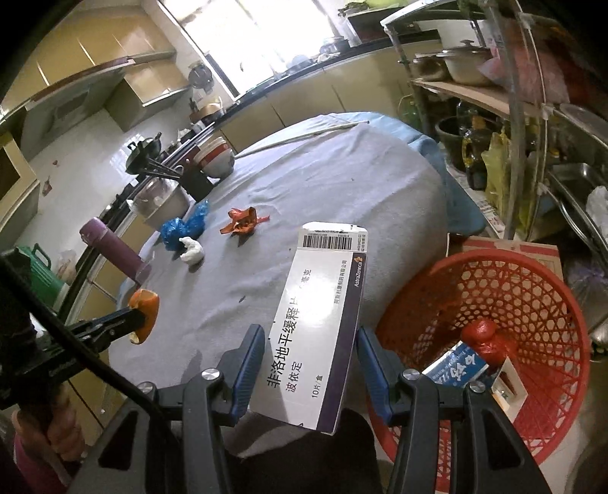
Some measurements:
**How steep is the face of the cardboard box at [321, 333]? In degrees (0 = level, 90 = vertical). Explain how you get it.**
Normal (right, down, forward): (-0.19, -0.59, -0.79)
Up: (-0.46, -0.64, -0.62)
Result: 19°.

